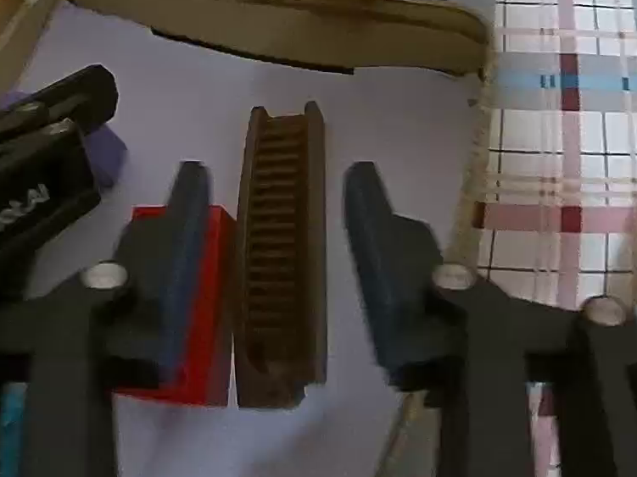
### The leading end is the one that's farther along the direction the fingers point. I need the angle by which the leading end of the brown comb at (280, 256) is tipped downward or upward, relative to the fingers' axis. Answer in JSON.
{"direction": "up", "degrees": 38}

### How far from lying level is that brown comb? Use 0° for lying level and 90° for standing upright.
2°.

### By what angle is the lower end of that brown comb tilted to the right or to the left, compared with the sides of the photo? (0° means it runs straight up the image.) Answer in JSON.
{"direction": "left", "degrees": 1}

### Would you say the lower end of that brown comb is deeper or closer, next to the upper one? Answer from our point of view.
Closer.

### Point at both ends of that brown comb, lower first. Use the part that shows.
(276, 409) and (283, 101)

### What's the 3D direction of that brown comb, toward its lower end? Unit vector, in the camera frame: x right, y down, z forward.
(0.01, 0.96, -0.26)

